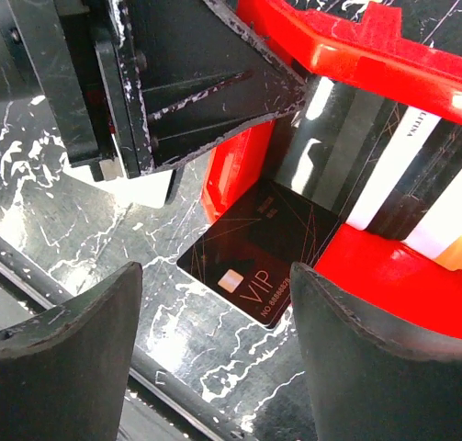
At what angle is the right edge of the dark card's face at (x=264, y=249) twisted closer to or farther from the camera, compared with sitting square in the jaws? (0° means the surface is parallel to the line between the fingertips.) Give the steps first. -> Normal (right, down, forward): [0.12, -0.64, -0.76]
Line between the fingertips: [1.00, -0.01, 0.02]
Result: Farther by 6°
